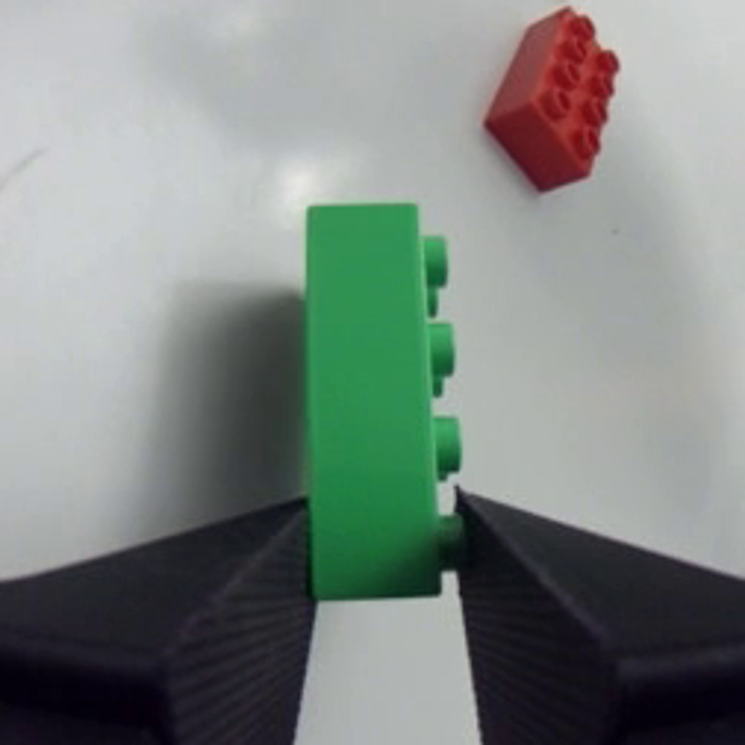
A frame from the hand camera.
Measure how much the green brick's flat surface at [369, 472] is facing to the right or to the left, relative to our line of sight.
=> 1° right.
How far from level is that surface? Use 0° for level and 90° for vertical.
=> 38°.
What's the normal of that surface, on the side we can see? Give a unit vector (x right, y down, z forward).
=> [0.02, -0.11, -0.99]
